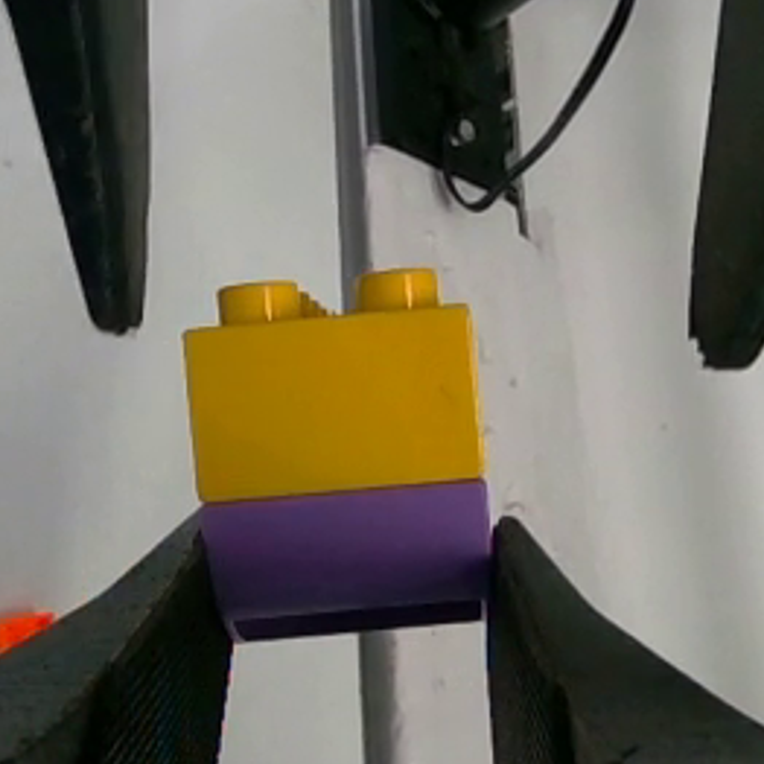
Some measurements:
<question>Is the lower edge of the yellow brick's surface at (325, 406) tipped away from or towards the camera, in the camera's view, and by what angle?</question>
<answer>3 degrees away.</answer>
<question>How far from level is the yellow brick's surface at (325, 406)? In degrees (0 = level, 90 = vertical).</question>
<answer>48 degrees.</answer>
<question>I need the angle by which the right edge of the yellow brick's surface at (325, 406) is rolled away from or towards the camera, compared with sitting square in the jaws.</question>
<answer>2 degrees away.</answer>
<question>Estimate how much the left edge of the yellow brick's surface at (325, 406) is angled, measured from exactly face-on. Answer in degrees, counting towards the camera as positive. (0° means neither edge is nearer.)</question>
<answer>-3</answer>
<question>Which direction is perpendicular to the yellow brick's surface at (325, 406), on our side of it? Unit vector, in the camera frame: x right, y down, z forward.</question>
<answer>x=0.00, y=0.03, z=-1.00</answer>
